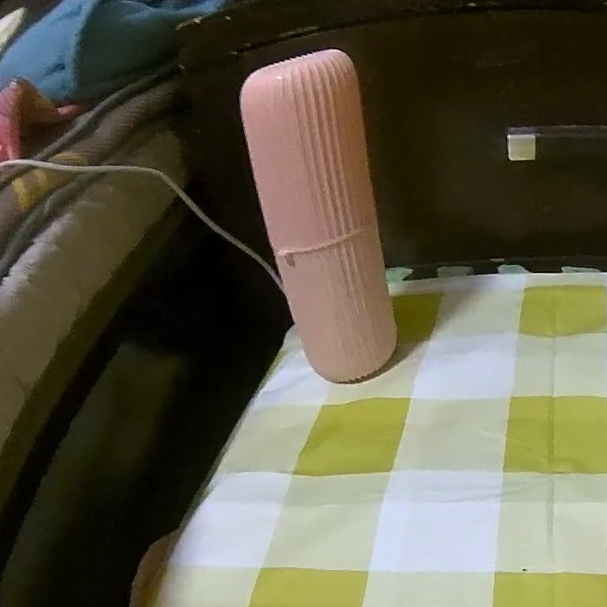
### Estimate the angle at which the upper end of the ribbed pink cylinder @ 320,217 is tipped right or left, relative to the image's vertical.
Left by 11 deg

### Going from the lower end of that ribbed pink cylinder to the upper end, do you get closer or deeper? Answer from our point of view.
Closer

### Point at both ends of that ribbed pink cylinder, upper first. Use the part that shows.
296,57 and 358,379

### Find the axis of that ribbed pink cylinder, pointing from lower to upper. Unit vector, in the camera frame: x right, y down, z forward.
[-0.27, -0.85, -0.45]

